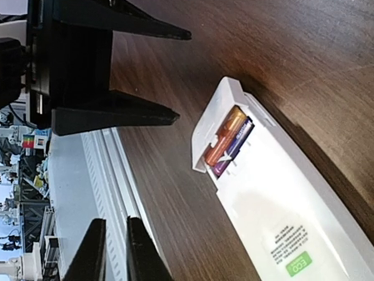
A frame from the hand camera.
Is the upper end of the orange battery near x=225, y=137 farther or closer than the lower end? Closer
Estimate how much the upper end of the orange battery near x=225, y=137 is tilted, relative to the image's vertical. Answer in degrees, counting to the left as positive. -31
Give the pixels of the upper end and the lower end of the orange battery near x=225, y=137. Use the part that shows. x=241, y=109 and x=208, y=164
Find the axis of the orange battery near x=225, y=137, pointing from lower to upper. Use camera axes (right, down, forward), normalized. [0.39, -0.73, -0.56]
